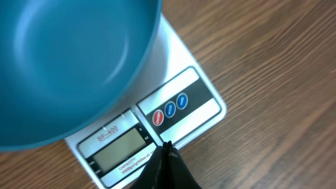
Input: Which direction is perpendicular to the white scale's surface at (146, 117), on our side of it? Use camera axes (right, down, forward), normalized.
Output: x=0.00, y=-0.01, z=-1.00
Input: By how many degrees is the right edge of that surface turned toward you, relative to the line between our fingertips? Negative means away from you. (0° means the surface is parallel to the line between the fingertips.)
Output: 0
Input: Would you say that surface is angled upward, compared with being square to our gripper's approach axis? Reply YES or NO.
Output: YES
